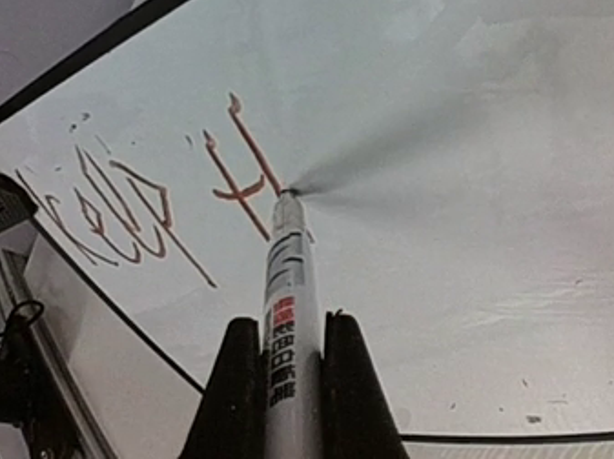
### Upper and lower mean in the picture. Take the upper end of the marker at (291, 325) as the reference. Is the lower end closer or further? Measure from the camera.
Closer

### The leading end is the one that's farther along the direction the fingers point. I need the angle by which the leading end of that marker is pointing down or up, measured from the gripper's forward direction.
Down by 24°

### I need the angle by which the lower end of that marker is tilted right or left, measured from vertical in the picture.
Right by 1°

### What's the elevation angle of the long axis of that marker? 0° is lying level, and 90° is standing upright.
34°

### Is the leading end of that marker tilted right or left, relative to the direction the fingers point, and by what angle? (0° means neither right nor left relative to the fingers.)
Left by 1°

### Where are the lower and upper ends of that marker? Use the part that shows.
(292, 458) and (289, 192)

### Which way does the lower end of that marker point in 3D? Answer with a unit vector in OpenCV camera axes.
x=0.03, y=0.36, z=-0.93

